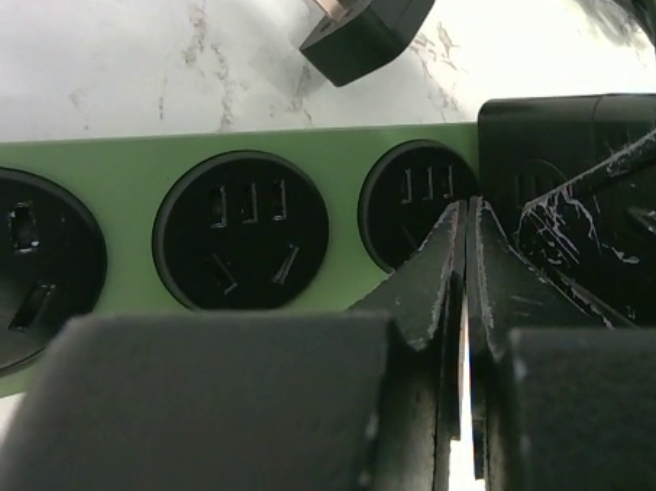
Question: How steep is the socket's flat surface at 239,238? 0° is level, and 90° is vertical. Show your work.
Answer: Normal (right, down, forward): (0.36, 0.10, -0.93)
Up: (0.49, 0.08, -0.87)
Result: 8 degrees

